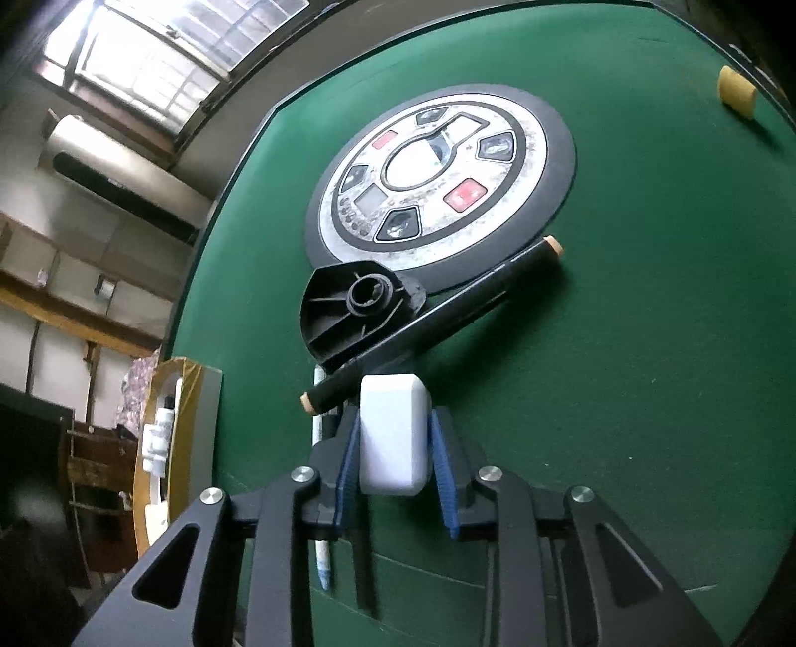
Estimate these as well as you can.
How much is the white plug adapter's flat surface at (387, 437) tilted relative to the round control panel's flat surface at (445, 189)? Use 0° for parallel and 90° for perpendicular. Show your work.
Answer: Normal (right, down, forward): [-0.15, -0.39, -0.91]
Other normal: [-0.50, -0.32, -0.80]
Result: 21°
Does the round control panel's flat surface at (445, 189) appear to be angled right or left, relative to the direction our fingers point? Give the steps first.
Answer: Normal (right, down, forward): [-0.50, -0.32, -0.80]
Fingers: [-0.01, -0.22, 0.98]
Result: left
